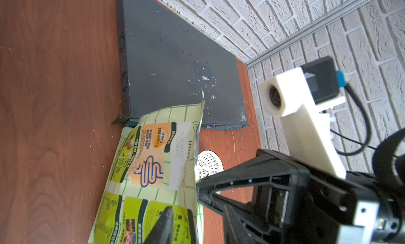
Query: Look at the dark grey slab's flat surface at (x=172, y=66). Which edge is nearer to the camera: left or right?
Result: Left.
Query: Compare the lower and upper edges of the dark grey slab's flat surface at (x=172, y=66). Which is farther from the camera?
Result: Upper.
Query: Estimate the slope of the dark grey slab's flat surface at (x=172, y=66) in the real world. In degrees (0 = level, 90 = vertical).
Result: 0°.
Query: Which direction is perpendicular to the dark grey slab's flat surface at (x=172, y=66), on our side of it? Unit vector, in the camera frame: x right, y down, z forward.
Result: [0.69, -0.24, -0.68]
